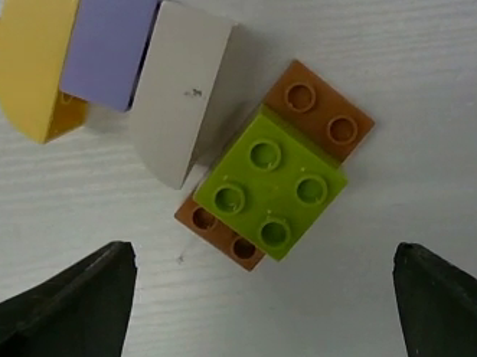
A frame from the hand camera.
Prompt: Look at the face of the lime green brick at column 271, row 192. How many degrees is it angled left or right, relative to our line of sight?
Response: 2° left

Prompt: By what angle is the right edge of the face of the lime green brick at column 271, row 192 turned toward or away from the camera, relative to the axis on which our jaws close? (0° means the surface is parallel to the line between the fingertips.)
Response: 2° toward

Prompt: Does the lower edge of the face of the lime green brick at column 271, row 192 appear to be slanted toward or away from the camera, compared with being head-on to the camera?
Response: away

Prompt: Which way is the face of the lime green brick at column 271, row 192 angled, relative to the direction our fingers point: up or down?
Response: up

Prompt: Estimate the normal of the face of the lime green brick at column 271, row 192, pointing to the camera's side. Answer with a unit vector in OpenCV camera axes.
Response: x=-0.09, y=0.28, z=-0.95

